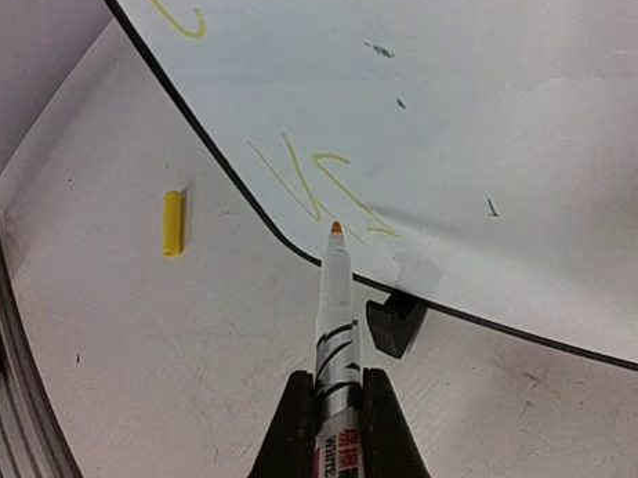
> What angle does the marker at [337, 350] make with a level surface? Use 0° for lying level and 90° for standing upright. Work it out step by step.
Ends: lower [338, 477]; upper [336, 223]
Axis, upper to lower (right, down, forward): [-0.03, 0.60, -0.80]
Up: [-0.48, -0.29, -0.83]
Result: 30°.
